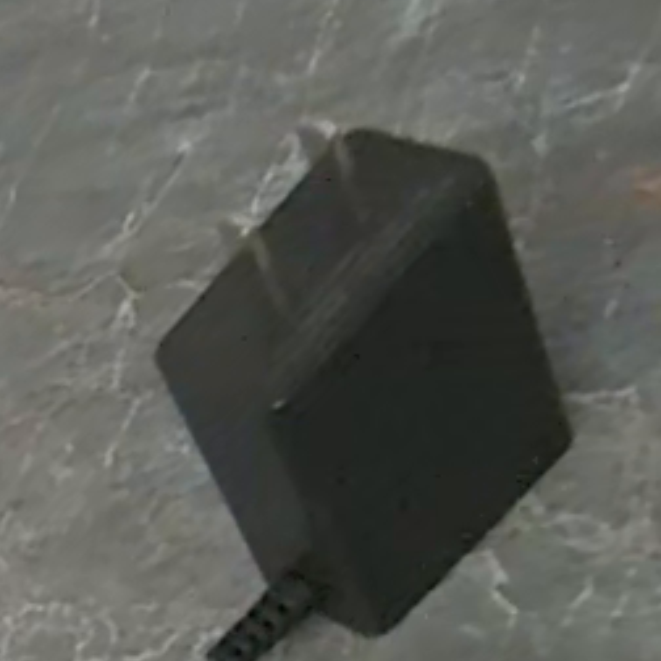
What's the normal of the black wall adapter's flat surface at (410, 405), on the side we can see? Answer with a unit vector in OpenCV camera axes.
(0.68, 0.29, -0.68)
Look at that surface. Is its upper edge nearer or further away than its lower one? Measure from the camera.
Nearer
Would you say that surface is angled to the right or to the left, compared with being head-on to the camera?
Right
